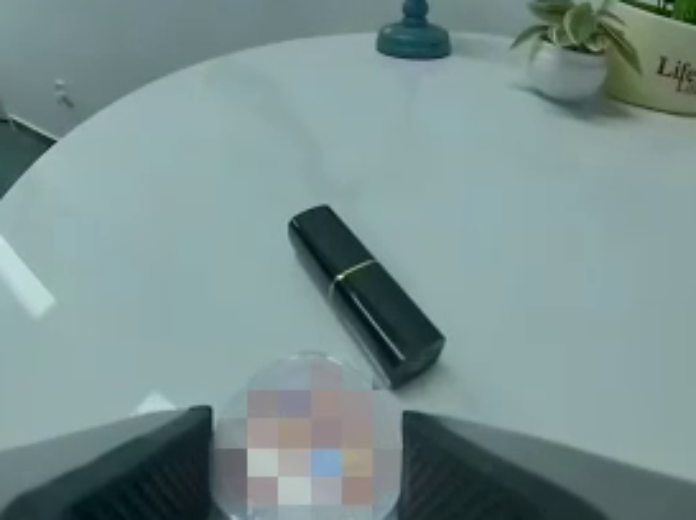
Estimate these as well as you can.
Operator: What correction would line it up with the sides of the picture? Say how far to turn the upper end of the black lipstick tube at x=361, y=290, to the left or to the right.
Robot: turn it to the right by 37°
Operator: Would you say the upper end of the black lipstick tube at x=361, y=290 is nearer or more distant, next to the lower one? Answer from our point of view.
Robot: more distant
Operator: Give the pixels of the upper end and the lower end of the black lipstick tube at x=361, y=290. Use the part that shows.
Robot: x=302, y=211 and x=422, y=372
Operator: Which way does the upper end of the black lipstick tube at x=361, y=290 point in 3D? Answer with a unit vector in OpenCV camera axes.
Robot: (-0.52, -0.67, 0.53)
